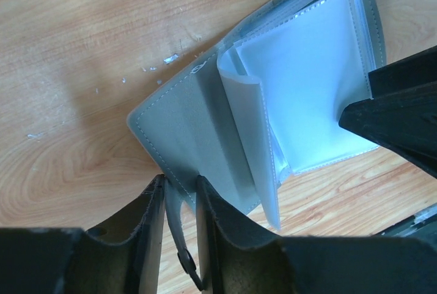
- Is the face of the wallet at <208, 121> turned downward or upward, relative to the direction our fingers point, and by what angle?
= 33 degrees up
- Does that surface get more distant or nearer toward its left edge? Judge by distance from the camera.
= Nearer
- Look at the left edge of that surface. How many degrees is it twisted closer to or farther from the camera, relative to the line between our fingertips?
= 13 degrees closer
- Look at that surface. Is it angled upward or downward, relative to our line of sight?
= Down
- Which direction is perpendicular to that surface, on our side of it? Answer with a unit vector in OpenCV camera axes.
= (0.35, 0.30, -0.89)
